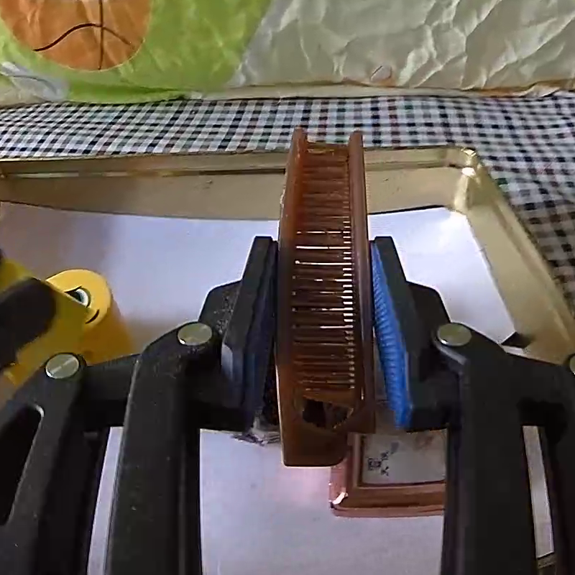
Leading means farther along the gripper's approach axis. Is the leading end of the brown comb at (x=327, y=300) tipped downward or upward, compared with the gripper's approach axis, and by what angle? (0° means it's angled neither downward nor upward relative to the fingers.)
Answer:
Upward by 33 degrees.
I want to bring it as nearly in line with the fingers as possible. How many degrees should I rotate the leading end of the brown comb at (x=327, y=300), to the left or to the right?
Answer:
0 degrees.
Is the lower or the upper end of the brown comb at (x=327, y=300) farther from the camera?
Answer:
The upper end.
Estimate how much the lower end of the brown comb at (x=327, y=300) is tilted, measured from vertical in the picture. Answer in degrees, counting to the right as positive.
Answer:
1
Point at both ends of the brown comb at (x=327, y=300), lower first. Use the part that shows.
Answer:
(x=328, y=467) and (x=324, y=129)
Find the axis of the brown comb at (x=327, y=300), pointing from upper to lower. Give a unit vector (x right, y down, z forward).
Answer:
(-0.04, 0.92, -0.39)
